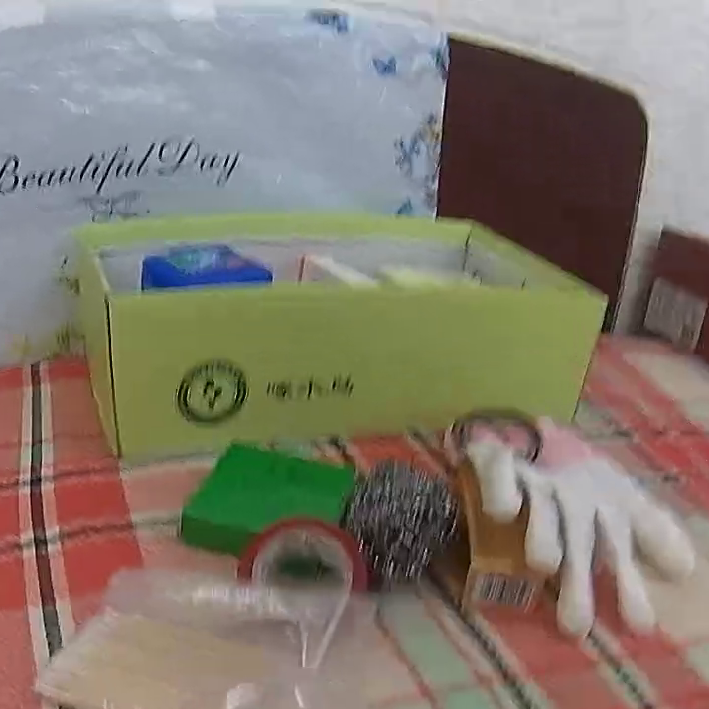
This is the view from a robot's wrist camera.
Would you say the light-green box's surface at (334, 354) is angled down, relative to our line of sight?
Yes
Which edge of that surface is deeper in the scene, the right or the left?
The right edge
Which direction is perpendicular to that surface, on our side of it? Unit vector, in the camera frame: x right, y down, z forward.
x=0.37, y=0.41, z=-0.83
